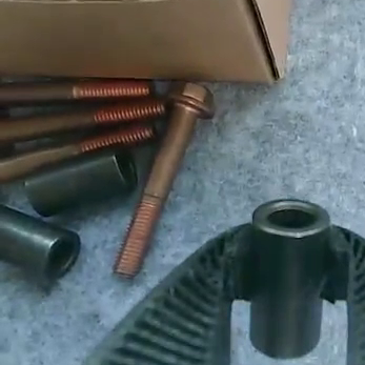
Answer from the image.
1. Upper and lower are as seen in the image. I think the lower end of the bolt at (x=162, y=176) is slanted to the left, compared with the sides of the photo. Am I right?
yes
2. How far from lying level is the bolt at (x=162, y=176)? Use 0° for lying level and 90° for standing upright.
4°
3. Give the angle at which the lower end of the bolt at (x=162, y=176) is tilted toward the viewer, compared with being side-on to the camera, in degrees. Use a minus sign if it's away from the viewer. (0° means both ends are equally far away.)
4
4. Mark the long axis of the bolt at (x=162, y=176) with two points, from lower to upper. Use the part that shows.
(x=122, y=276) and (x=198, y=84)
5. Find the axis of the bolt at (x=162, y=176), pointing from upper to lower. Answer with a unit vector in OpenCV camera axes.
x=-0.34, y=0.94, z=-0.06
